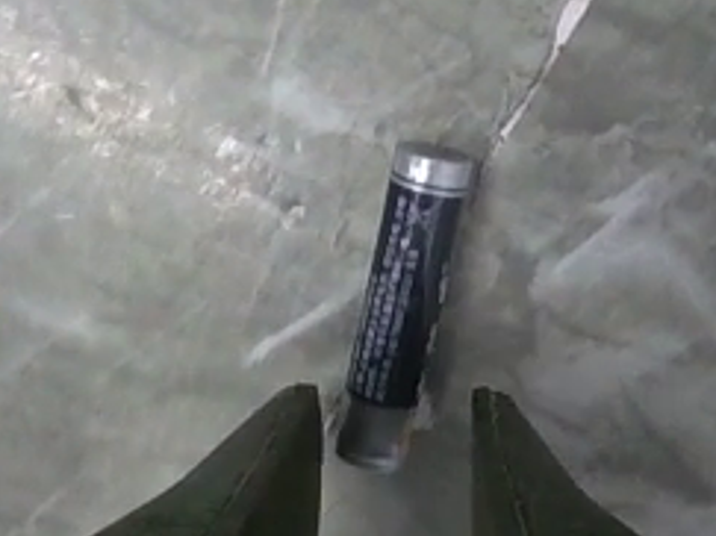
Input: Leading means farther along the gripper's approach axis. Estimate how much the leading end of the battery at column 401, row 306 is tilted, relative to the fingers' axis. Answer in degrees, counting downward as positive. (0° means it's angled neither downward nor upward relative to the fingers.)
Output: -54
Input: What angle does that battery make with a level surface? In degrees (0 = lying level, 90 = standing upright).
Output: 4°
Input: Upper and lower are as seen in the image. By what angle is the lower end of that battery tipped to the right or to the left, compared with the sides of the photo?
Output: 11° left
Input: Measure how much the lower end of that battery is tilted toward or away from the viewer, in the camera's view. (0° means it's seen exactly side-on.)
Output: 16° away
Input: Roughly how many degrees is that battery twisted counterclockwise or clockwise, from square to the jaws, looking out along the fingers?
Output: 14° CW
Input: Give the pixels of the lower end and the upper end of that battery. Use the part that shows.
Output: column 368, row 468 and column 434, row 145
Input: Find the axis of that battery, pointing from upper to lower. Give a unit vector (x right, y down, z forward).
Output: (-0.18, 0.95, 0.25)
